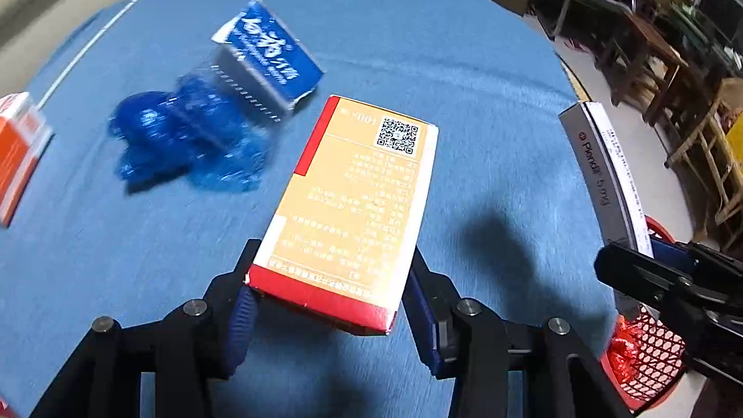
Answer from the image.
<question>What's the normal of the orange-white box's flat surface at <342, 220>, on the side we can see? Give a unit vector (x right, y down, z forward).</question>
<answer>[0.12, -0.42, -0.90]</answer>
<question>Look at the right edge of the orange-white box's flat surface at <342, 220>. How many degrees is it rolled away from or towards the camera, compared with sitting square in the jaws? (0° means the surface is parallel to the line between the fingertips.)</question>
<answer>1 degree towards.</answer>
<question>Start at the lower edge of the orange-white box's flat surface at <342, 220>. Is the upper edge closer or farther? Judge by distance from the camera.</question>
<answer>Farther.</answer>
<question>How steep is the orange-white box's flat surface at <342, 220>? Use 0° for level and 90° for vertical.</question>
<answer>5 degrees.</answer>
